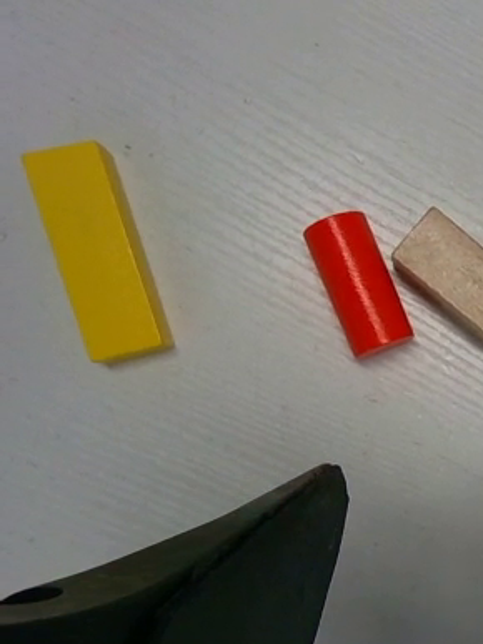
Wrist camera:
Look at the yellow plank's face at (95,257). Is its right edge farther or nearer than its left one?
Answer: nearer
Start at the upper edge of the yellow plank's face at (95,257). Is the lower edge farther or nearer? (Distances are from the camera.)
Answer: nearer
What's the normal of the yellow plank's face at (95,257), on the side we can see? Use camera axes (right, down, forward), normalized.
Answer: x=-0.25, y=-0.10, z=-0.96
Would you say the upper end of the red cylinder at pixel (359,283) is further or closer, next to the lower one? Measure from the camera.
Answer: further
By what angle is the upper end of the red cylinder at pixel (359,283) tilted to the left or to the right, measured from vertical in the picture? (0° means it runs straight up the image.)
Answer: 20° left
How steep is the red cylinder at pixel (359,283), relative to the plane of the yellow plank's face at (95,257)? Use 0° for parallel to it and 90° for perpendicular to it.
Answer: 1°
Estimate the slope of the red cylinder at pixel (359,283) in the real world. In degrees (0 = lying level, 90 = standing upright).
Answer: 1°
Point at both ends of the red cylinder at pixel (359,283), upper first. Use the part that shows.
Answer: (334,215) and (384,349)
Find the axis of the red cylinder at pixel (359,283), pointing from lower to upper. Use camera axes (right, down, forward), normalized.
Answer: x=-0.32, y=-0.93, z=0.16
